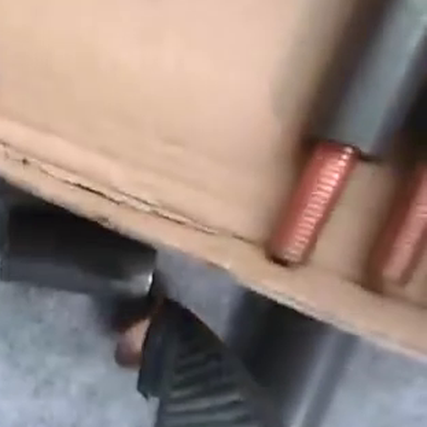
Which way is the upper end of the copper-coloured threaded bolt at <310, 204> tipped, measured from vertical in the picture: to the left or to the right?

right

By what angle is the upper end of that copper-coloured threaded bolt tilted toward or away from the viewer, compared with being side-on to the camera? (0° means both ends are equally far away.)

5° away

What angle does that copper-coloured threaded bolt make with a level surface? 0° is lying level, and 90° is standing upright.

3°

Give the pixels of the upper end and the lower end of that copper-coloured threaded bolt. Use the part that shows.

<341, 144> and <281, 263>

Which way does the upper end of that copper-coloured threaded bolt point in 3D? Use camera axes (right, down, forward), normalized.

[0.42, -0.91, 0.02]

